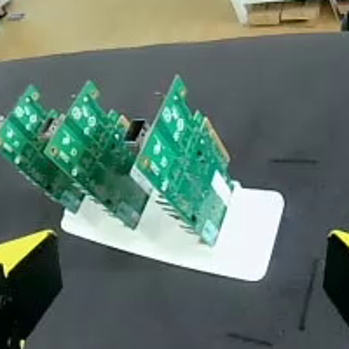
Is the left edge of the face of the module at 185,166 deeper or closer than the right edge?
Closer
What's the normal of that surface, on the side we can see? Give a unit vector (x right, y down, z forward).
x=0.83, y=0.09, z=-0.54
